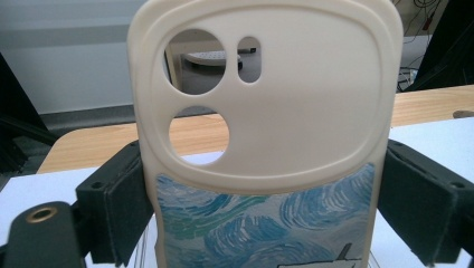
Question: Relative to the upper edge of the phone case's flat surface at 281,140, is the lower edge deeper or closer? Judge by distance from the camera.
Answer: Deeper.

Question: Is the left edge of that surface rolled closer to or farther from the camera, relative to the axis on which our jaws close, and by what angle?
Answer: Closer by 2 deg.

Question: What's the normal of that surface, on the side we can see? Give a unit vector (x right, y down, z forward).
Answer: [0.03, 0.24, -0.97]

